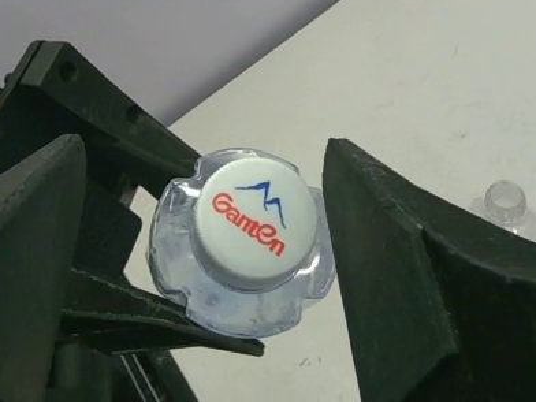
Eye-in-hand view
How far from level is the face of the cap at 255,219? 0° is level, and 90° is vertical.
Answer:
27°.
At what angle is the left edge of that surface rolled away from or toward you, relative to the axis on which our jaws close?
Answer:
1° toward me.
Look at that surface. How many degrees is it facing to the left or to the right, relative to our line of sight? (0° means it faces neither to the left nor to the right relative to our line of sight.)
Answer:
5° to the right.
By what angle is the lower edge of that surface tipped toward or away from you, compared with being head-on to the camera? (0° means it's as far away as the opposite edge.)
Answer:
8° toward me.
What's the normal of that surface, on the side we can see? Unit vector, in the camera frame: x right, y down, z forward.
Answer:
x=0.11, y=-0.17, z=-0.98
